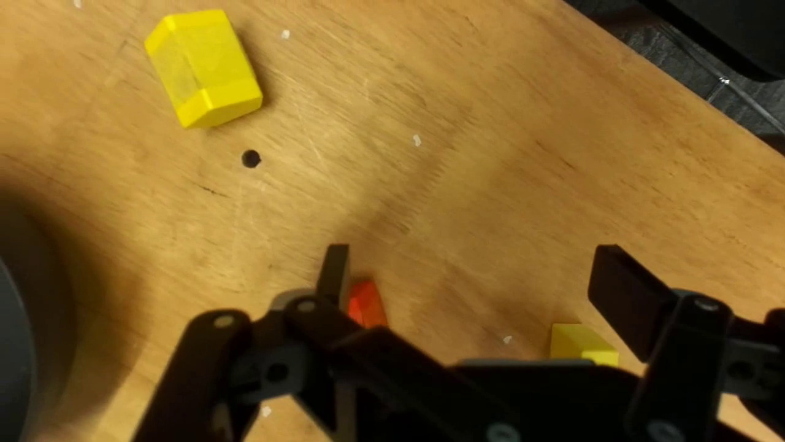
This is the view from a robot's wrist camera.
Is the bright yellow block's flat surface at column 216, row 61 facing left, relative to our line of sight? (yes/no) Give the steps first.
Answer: Normal (right, down, forward): (0.56, -0.08, -0.83)
Result: No
